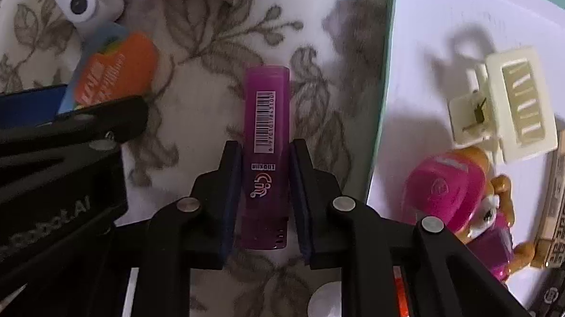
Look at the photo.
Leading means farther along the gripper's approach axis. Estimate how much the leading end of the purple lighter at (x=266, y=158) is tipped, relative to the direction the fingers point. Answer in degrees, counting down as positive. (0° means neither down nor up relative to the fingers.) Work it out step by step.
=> Ends: upper (x=270, y=66); lower (x=262, y=249)
Axis, lower to upper (right, down, forward): (0.03, -1.00, 0.01)
Fingers: (-0.07, -0.52, 0.85)
Result: -58
